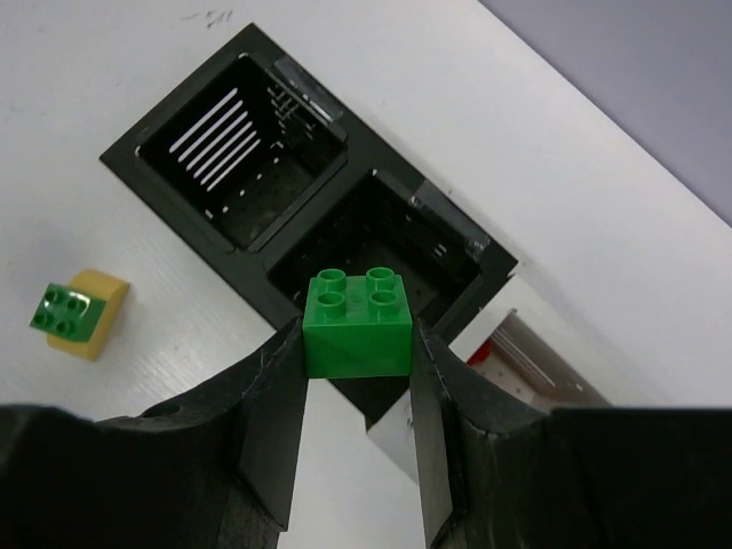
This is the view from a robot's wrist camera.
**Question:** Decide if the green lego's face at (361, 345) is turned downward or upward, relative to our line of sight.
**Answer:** Down

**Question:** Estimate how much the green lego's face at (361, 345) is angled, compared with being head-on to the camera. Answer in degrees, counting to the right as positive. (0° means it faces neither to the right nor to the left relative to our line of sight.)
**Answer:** 1

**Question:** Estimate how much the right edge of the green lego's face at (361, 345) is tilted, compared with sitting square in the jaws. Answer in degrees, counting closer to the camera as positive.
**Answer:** -3

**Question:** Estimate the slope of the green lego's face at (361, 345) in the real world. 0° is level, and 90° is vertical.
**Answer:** 34 degrees

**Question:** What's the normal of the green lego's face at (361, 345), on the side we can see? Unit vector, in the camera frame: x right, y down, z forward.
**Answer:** [0.02, 0.43, -0.90]

